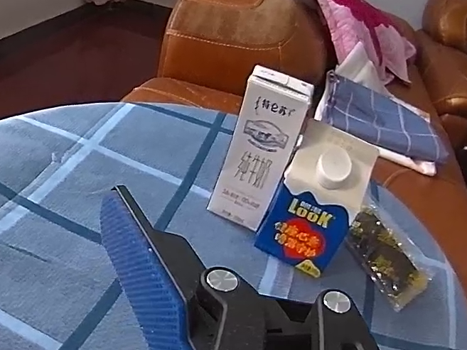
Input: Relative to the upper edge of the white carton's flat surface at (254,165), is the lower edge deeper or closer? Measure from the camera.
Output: Deeper.
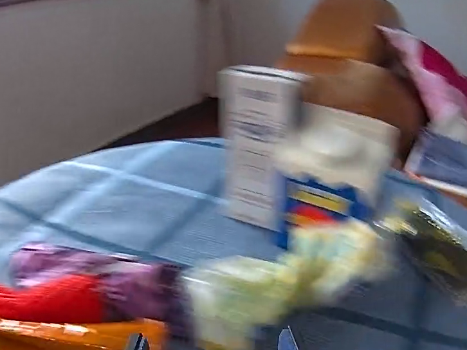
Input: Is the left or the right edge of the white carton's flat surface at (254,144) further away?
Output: Left.
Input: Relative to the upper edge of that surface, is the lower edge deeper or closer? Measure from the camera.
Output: Deeper.
